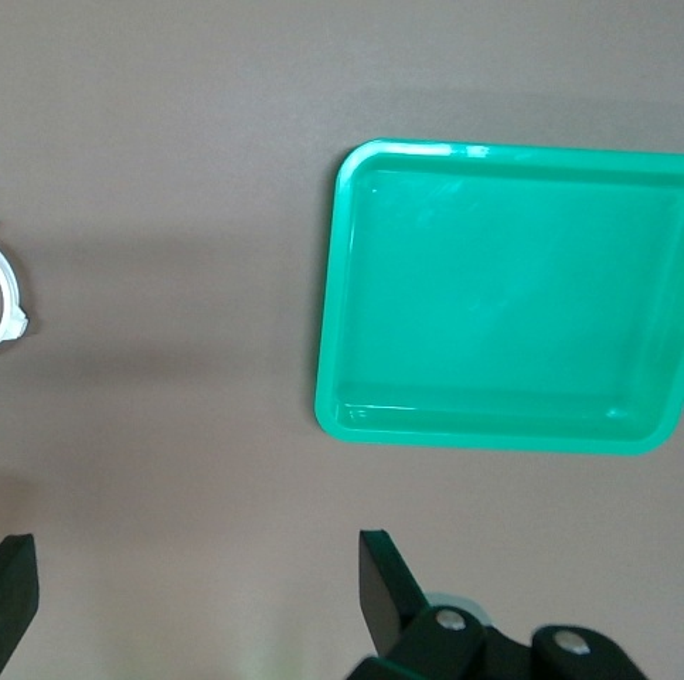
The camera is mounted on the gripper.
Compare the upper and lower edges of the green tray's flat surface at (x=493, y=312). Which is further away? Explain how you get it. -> Normal (right, down, forward): x=0.17, y=0.28, z=-0.95
Result: the lower edge
